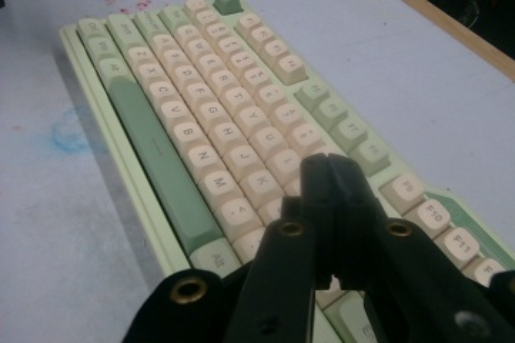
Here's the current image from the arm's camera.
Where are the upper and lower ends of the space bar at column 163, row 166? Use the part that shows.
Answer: column 117, row 78 and column 204, row 245
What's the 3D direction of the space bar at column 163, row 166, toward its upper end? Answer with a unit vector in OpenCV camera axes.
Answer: x=-0.50, y=-0.72, z=0.48
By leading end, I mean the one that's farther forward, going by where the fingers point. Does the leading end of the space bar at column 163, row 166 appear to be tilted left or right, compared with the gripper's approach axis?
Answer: Left
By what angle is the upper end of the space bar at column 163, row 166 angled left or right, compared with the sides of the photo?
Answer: 28 deg left
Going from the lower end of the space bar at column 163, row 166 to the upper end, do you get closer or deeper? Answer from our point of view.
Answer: Deeper
